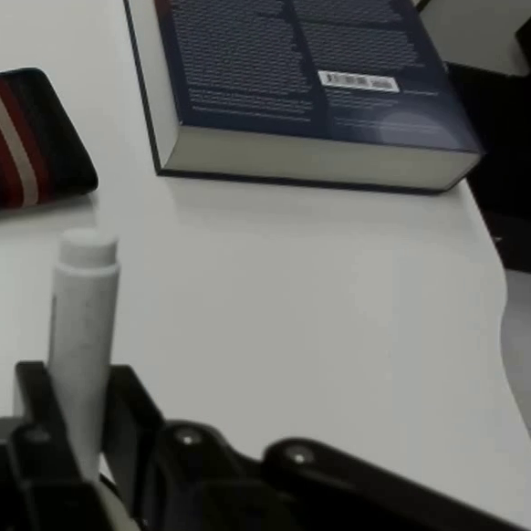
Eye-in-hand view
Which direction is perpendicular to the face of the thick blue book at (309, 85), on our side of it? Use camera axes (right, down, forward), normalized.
[0.46, -0.56, -0.70]
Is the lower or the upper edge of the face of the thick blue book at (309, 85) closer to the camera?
lower
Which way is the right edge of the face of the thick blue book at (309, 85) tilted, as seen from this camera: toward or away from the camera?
away
